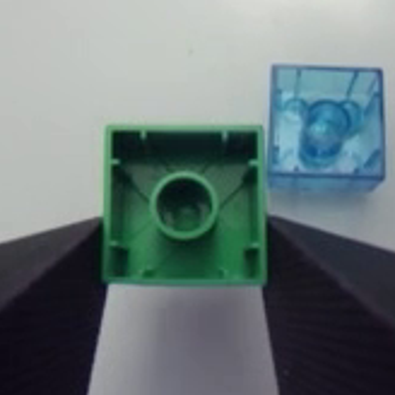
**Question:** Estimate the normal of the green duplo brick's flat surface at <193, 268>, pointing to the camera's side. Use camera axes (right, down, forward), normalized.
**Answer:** [0.01, -0.20, -0.98]

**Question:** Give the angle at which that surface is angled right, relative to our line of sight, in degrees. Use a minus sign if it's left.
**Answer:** 0

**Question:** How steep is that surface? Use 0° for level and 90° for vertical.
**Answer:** 8 deg

